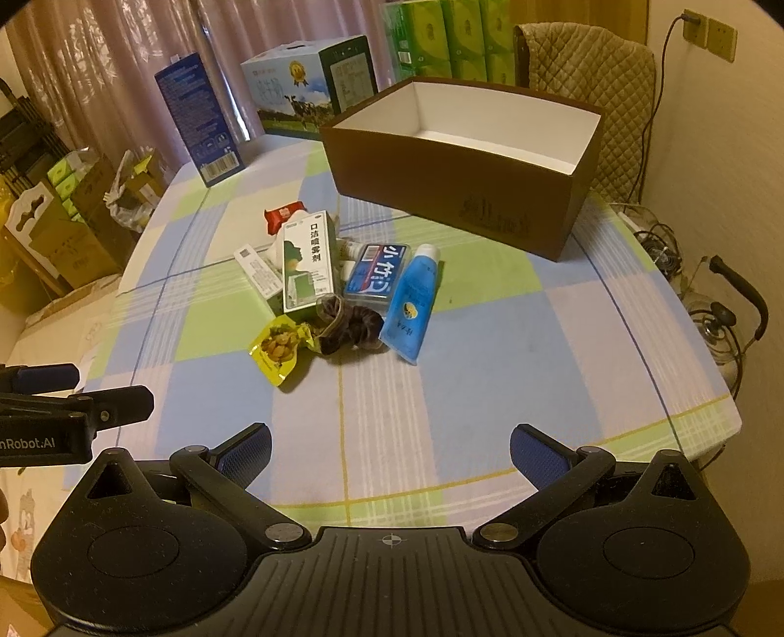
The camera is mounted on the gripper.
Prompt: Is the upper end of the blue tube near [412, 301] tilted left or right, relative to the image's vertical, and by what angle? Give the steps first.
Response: Ends: upper [429, 244]; lower [394, 359]
Result: 17° right

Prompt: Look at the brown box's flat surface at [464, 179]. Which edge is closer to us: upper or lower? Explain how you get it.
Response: Normal (right, down, forward): (-0.56, 0.72, -0.41)
Result: upper

